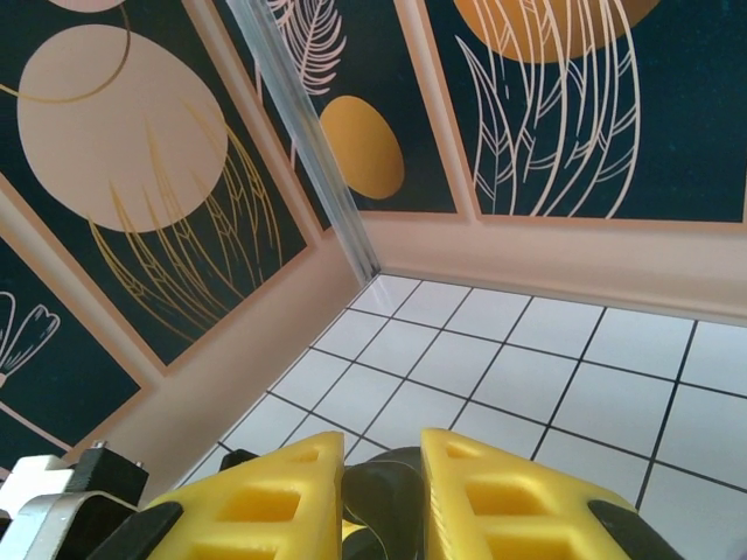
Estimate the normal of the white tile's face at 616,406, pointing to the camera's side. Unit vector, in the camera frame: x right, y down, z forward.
(-0.35, -0.78, -0.52)

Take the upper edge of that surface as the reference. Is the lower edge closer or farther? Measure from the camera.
Closer

